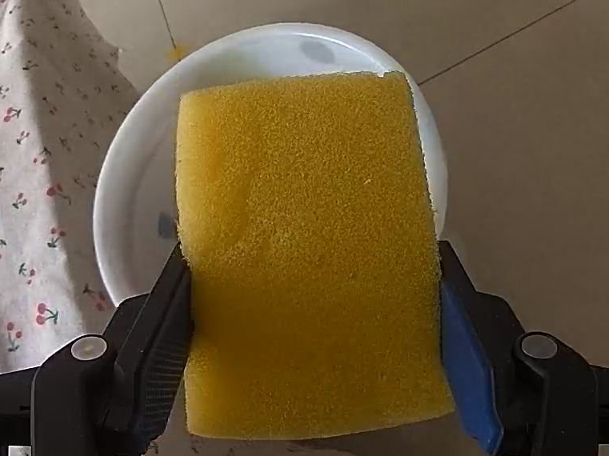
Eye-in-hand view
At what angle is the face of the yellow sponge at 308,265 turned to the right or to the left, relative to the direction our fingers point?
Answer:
3° to the left
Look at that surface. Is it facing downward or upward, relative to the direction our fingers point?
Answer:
Upward
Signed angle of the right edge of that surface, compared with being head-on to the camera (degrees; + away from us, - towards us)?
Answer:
-3
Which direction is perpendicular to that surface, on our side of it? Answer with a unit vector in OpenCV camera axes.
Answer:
x=-0.07, y=-0.15, z=-0.99
